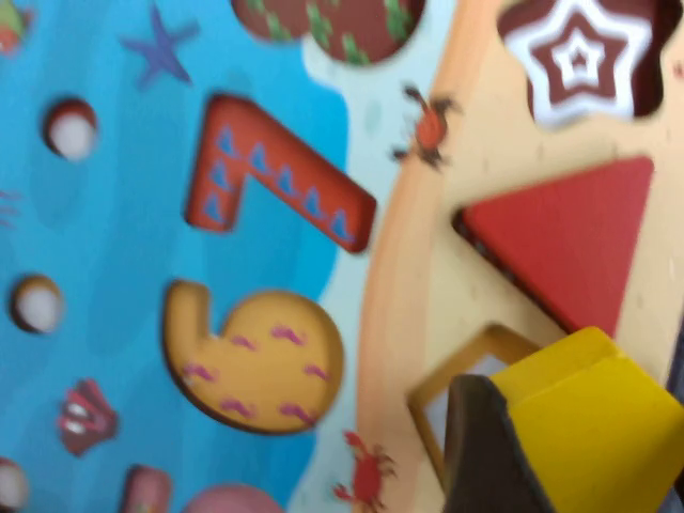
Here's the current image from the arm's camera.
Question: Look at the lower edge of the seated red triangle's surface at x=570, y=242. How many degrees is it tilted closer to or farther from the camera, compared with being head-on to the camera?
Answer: 0 degrees

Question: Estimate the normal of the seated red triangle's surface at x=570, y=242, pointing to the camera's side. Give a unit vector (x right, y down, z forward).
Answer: x=-0.04, y=0.02, z=-1.00

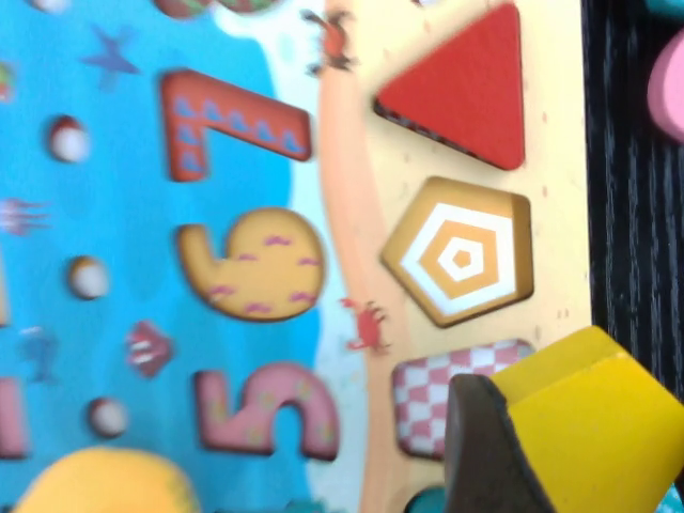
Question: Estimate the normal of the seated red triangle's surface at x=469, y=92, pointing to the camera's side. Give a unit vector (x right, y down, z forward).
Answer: x=-0.13, y=0.13, z=-0.98

